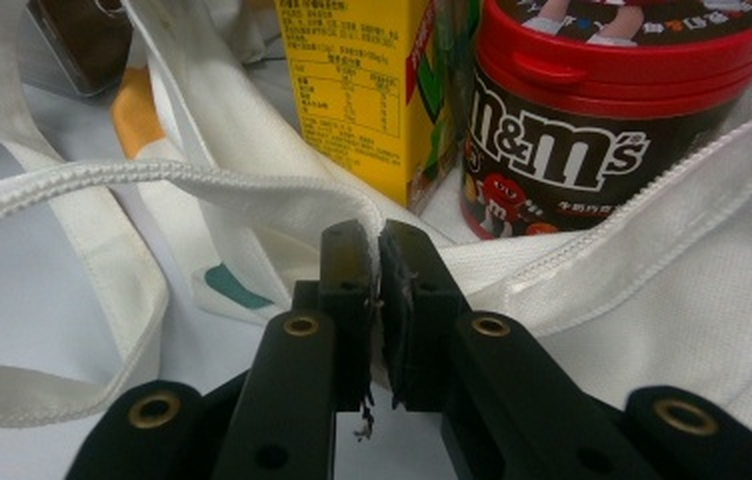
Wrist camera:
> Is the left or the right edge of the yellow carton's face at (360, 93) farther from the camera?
the left edge
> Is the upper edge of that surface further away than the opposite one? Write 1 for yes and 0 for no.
0
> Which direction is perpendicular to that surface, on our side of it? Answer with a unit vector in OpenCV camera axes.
(-0.53, 0.62, -0.58)
